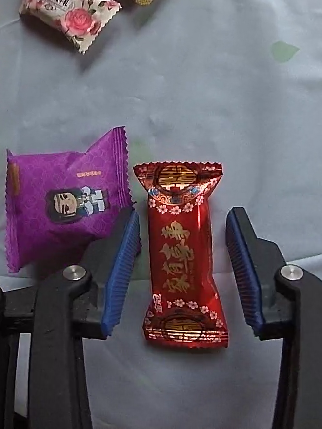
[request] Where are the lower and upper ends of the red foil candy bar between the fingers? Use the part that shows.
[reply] <184, 351> and <177, 160>
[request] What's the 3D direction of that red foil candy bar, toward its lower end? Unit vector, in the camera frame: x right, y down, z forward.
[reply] (0.03, 1.00, 0.06)
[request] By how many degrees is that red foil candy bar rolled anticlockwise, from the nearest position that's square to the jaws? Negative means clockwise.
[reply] 2
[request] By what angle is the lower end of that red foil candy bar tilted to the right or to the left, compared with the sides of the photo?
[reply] Right by 2 degrees
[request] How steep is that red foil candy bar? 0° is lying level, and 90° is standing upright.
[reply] 0 degrees
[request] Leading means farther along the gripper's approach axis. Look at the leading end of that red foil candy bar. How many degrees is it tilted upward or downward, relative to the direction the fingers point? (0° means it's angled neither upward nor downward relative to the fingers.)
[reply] Up by 64 degrees
